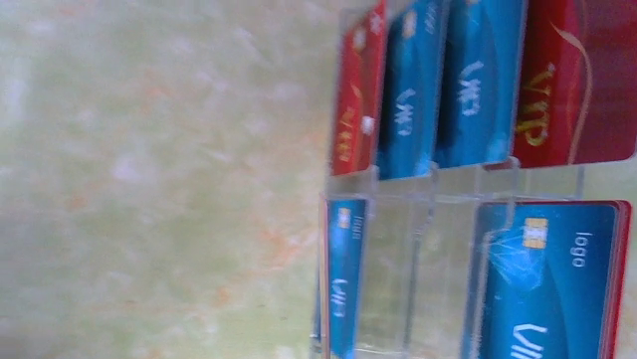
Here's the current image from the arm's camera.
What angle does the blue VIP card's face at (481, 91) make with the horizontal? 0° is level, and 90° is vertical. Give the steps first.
Normal (right, down, forward): [-0.91, -0.15, -0.39]
Up: [-0.14, -0.12, -0.98]
Result: 58°

